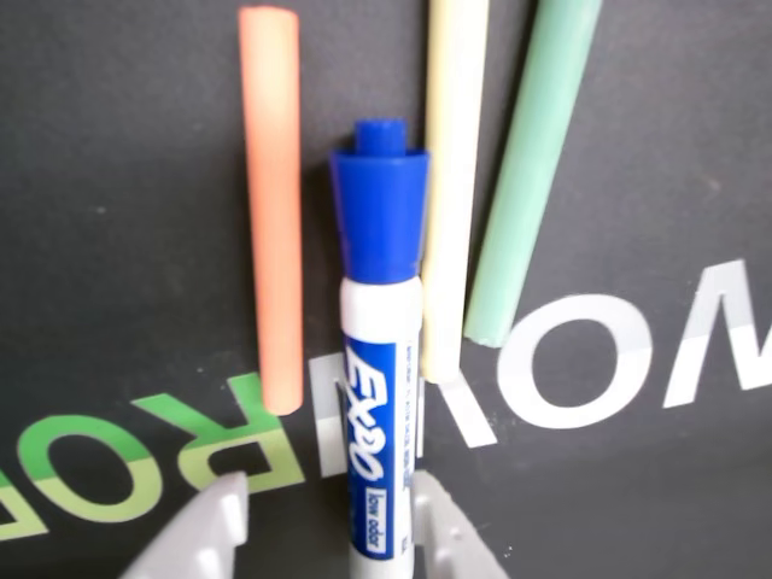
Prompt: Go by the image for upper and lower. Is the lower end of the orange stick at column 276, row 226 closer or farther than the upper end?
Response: Farther.

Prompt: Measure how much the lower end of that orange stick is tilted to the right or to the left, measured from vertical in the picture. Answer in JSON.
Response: {"direction": "right", "degrees": 2}

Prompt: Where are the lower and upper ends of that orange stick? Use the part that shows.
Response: column 284, row 414 and column 266, row 6

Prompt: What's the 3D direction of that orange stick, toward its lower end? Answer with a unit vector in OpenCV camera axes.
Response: x=-0.07, y=0.91, z=0.42

